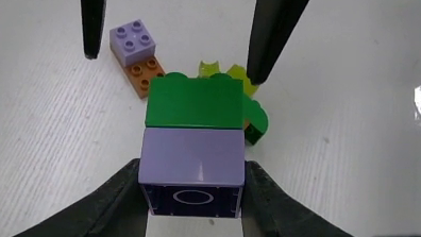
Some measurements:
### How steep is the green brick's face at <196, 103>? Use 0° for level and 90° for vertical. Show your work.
Normal (right, down, forward): x=0.01, y=-0.52, z=-0.85
Up: x=0.20, y=-0.40, z=-0.90
Result: 13 deg.

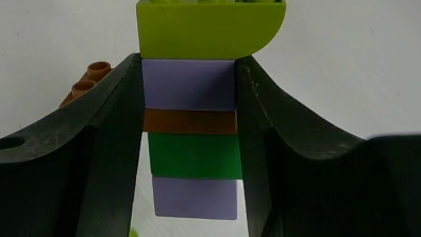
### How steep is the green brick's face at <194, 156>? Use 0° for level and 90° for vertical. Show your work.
Normal (right, down, forward): x=-0.07, y=0.57, z=-0.82
Up: x=0.19, y=-0.09, z=-0.98
Result: 43 deg.

